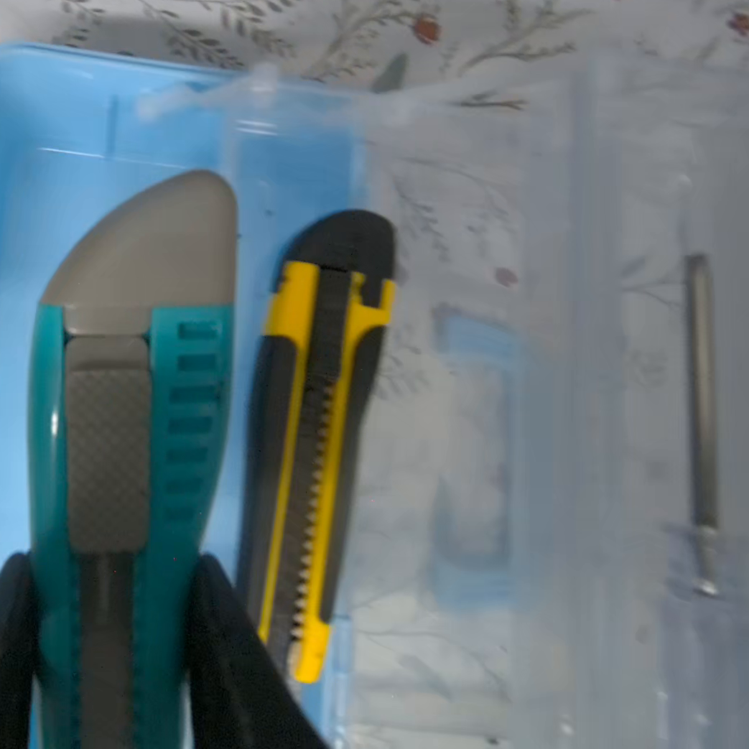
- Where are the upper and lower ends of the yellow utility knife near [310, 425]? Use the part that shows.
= [343, 209] and [272, 669]
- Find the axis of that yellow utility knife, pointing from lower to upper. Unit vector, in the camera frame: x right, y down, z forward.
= x=0.16, y=-0.99, z=0.04
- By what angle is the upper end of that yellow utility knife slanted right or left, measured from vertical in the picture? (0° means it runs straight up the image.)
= 9 degrees right
